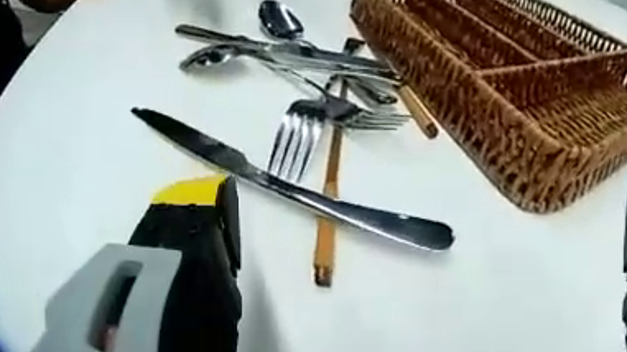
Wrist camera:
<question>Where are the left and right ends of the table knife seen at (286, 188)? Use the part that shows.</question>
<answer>(135, 103) and (452, 242)</answer>
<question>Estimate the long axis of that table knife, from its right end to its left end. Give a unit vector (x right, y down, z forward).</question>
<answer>(-0.87, -0.32, 0.38)</answer>
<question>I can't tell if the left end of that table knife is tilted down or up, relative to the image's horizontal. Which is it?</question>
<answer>up</answer>
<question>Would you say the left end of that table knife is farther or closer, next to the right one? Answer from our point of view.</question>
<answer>farther</answer>
